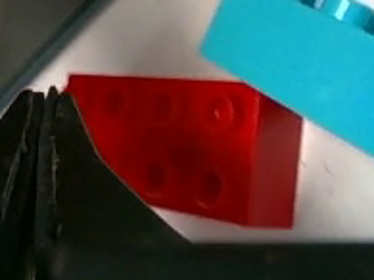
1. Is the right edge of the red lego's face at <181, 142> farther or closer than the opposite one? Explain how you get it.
Normal (right, down, forward): x=-0.63, y=-0.05, z=-0.78
Result: Closer.
